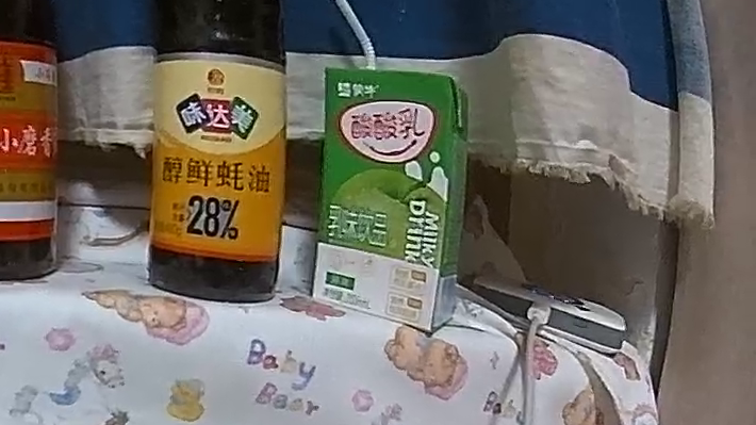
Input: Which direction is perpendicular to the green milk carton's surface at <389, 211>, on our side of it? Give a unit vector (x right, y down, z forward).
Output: (-0.33, -0.04, -0.94)
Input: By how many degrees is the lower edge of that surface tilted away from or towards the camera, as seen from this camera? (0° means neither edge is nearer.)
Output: 3 degrees towards
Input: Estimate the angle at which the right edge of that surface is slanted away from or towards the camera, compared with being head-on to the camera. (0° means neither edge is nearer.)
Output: 18 degrees towards
